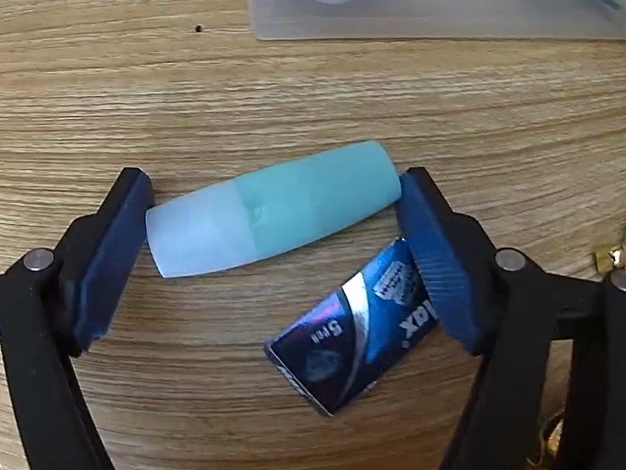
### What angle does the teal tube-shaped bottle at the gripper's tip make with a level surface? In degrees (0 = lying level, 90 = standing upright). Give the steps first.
Ends: right x=395, y=167; left x=148, y=245
Axis, left to right (right, down, forward): x=0.93, y=-0.33, z=0.18
Up: x=0.08, y=-0.26, z=-0.96
Result: 1°

